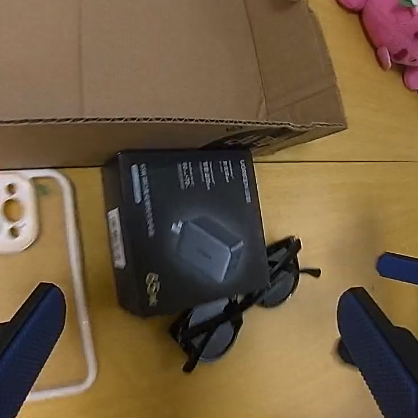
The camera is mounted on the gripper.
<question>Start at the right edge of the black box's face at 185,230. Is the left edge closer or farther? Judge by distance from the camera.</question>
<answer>closer</answer>
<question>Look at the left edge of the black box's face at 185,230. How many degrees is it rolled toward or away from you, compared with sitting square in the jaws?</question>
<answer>toward me by 27°</answer>
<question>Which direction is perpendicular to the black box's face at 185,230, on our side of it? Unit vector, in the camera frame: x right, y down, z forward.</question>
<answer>x=0.50, y=-0.10, z=-0.86</answer>
